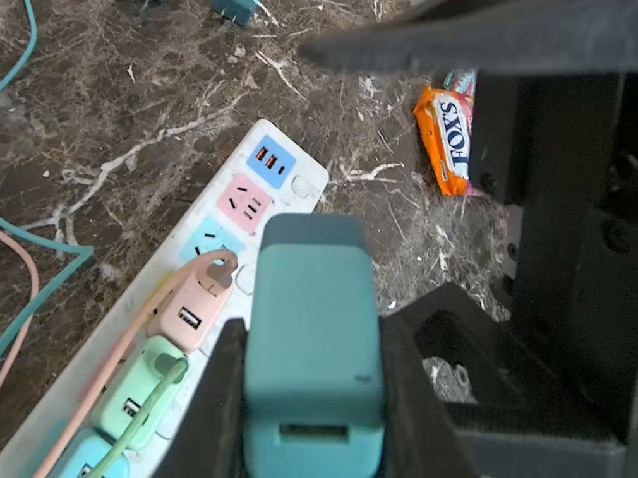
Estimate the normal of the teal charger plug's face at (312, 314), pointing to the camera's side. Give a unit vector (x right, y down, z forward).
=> x=-0.03, y=-0.75, z=-0.66
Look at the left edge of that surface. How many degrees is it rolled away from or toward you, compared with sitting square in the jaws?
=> Away by 2°
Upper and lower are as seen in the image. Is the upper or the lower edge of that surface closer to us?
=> Lower
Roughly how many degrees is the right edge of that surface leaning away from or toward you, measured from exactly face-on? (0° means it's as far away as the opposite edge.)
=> Toward by 3°
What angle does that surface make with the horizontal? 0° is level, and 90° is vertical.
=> 42°
